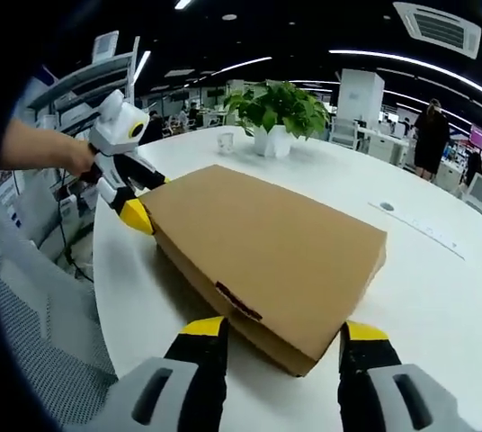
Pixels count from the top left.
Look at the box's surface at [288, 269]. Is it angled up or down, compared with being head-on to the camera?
Up
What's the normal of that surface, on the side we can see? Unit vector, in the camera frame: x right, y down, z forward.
x=-0.12, y=-0.85, z=-0.52
